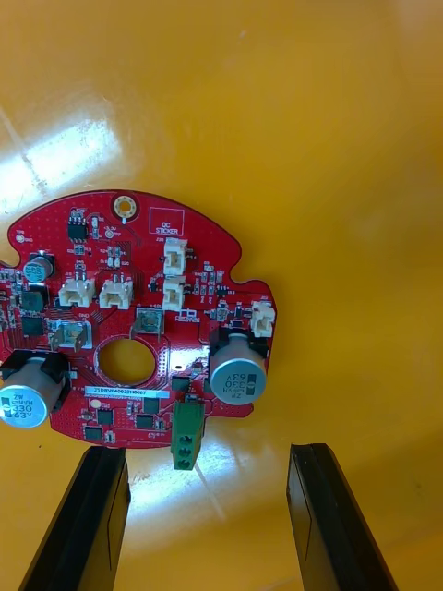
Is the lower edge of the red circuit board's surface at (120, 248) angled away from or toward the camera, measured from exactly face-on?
Away from the camera

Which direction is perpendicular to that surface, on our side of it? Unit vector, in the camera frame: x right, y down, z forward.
x=0.04, y=0.40, z=-0.91

